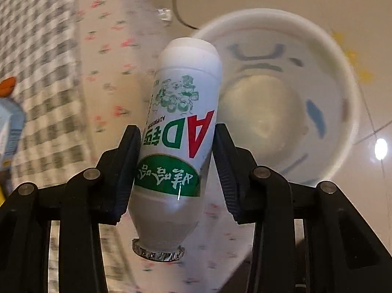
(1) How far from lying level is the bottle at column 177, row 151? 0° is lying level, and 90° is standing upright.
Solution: 13°
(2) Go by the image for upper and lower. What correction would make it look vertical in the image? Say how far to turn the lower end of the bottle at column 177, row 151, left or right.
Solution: turn it 11° right
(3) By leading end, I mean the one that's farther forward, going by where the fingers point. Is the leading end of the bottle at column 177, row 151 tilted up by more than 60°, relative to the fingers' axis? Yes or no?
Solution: no
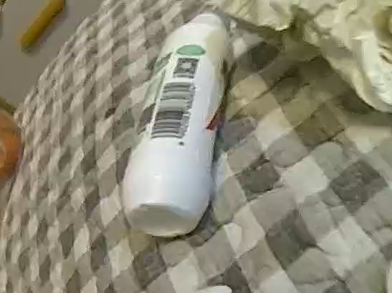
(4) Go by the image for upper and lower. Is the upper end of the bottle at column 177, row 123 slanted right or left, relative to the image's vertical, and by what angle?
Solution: 12° right
